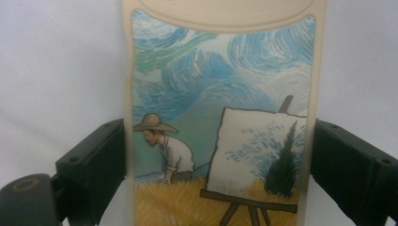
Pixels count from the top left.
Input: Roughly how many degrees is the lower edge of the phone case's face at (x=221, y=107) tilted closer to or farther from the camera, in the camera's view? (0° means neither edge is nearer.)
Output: Farther from the camera by 4°.
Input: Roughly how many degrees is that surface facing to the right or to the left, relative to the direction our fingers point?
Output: To the left by 1°.
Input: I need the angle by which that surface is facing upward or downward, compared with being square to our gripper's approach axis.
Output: Upward by 13°.
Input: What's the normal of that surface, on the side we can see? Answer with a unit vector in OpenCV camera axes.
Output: (-0.01, 0.09, -1.00)
